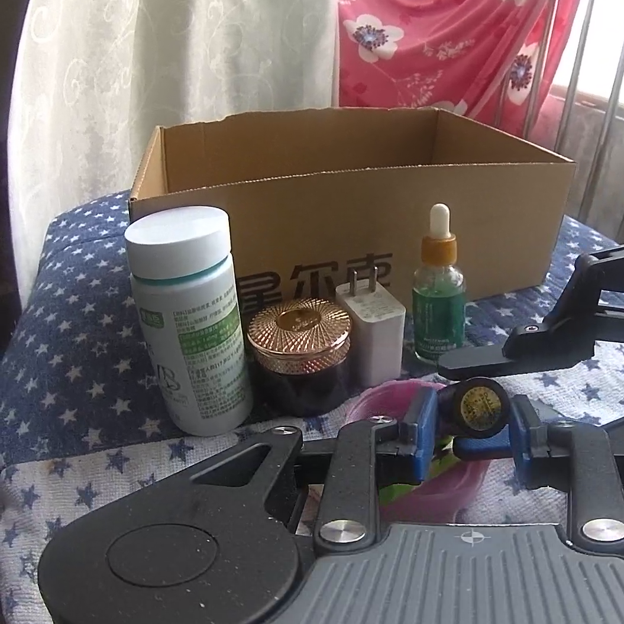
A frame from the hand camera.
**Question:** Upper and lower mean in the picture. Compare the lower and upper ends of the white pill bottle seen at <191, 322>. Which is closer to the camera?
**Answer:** Upper

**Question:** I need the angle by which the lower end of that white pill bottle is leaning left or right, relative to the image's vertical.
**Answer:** 9° right

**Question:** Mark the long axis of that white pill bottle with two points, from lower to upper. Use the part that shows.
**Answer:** <216, 434> and <178, 207>

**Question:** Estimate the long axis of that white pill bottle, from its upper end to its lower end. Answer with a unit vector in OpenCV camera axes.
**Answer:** x=0.02, y=0.88, z=0.47

